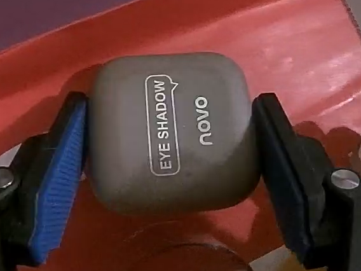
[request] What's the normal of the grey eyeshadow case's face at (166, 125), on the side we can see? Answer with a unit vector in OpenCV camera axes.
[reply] [0.05, -0.29, -0.95]
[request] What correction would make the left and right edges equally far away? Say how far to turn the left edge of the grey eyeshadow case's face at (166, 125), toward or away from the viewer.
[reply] Turn it 1° away from the viewer
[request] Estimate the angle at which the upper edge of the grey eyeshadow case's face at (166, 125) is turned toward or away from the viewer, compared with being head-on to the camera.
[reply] 19° away
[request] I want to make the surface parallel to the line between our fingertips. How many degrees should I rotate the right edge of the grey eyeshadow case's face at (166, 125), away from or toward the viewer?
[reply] Turn it 1° toward the viewer
